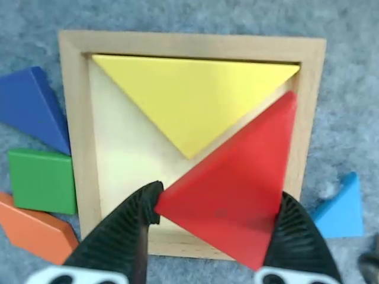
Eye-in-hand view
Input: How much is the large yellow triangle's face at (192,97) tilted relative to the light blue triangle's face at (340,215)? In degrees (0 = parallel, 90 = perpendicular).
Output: 7°
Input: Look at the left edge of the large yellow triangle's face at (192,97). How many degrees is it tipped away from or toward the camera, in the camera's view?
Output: 4° away from the camera
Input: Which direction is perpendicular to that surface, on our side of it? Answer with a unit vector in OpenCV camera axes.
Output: [-0.08, 0.30, -0.95]
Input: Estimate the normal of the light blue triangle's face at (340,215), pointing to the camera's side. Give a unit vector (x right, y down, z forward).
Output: [-0.16, 0.21, -0.96]
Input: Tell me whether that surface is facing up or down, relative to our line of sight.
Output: Down
